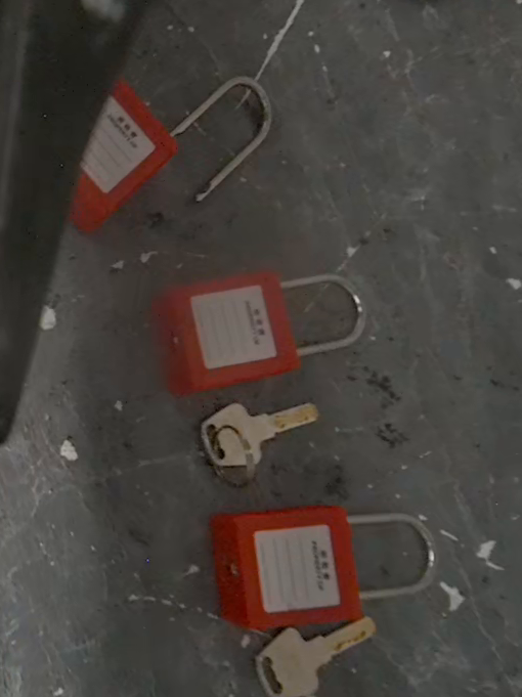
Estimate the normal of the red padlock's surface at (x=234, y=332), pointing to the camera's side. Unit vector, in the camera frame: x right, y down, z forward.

x=0.52, y=-0.18, z=-0.84

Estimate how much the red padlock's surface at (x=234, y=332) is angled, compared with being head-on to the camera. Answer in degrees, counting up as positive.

13

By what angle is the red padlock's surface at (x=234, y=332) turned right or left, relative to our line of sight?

Right by 30°.

